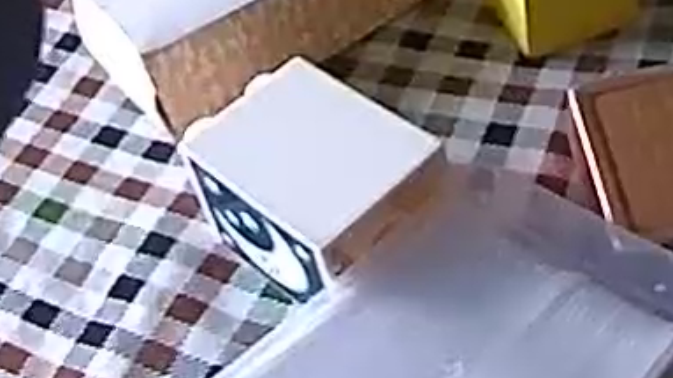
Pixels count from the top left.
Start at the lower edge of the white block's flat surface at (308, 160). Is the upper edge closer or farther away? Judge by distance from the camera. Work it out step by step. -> Normal (right, down, forward): x=-0.16, y=-0.60, z=-0.78
Result: Farther away.
